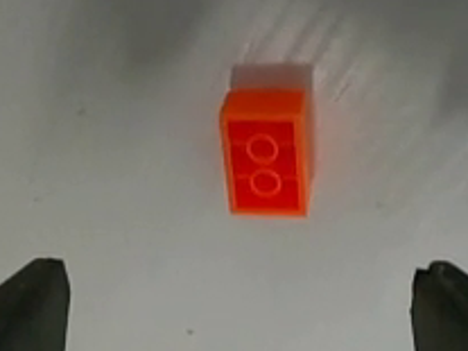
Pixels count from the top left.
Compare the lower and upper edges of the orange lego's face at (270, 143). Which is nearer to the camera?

upper

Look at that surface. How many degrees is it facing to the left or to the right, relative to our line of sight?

left by 18°

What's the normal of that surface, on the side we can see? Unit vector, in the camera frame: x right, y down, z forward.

[-0.30, 0.54, -0.79]

